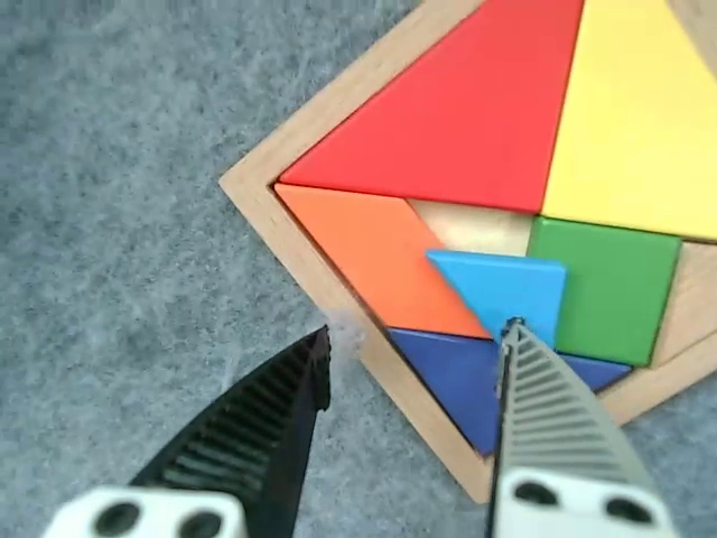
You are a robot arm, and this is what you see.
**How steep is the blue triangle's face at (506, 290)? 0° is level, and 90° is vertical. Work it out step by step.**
Normal (right, down, forward): (-0.13, 0.25, -0.96)
Up: (-0.11, 0.21, -0.97)
Result: 3 deg.

